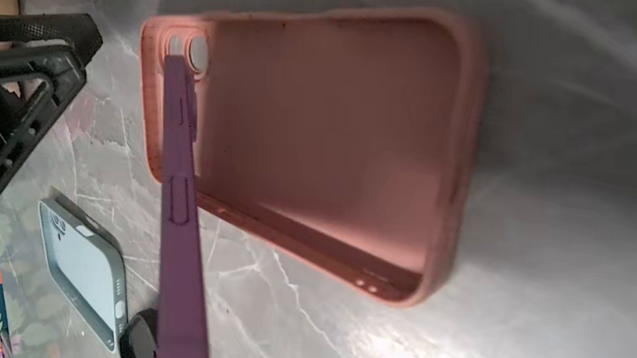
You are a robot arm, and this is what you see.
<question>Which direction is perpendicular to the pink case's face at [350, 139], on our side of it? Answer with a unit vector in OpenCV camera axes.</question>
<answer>x=-0.65, y=0.15, z=-0.74</answer>
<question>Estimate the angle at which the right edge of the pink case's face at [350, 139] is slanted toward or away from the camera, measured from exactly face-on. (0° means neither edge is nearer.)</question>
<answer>toward by 37°</answer>
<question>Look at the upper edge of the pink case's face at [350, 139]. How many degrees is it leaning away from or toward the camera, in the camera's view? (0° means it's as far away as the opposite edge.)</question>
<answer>toward by 7°</answer>
